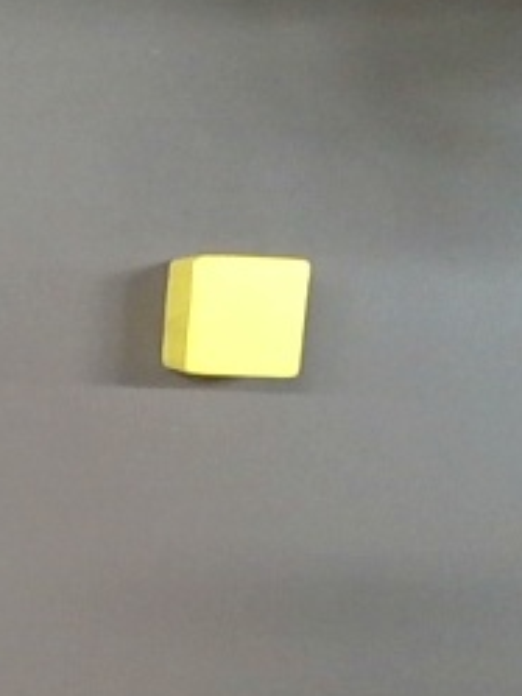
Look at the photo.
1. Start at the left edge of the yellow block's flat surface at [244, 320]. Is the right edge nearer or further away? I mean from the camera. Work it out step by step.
Normal (right, down, forward): [0.32, 0.05, -0.95]
Result: further away
